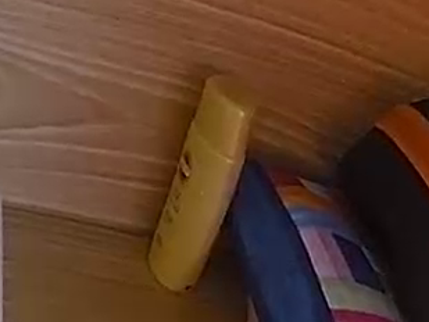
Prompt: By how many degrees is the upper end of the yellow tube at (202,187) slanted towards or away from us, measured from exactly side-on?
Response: Towards by 24°.

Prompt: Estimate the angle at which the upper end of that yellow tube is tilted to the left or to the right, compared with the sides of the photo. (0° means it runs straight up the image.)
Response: Right by 19°.

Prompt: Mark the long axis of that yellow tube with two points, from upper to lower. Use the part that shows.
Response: (235,84) and (165,288)

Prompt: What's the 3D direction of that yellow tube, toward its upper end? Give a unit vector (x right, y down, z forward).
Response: [0.33, -0.87, -0.36]

